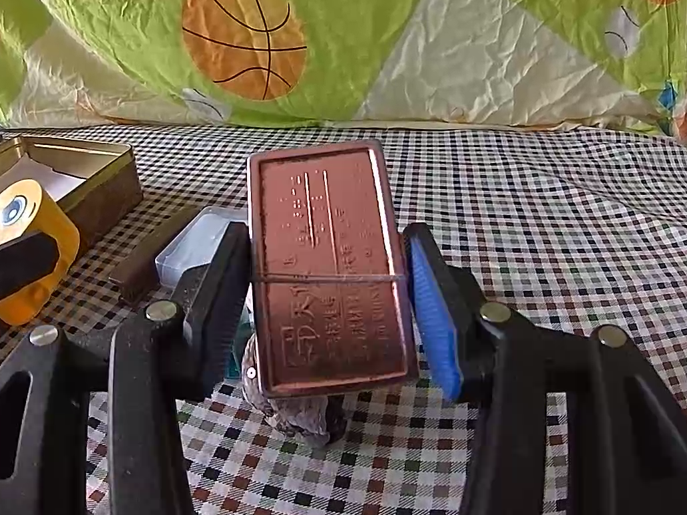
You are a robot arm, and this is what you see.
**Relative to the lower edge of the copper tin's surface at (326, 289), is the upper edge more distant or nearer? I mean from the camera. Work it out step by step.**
Normal (right, down, forward): x=-0.01, y=-0.23, z=-0.97
Result: more distant

